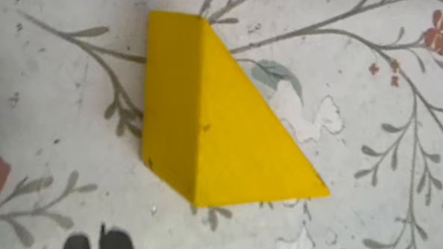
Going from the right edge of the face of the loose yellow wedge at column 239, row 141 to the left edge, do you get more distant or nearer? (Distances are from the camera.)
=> nearer
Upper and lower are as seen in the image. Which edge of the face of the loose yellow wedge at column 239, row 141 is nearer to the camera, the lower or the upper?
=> upper
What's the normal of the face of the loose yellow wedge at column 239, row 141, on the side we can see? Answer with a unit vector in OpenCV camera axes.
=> (0.52, 0.21, -0.82)
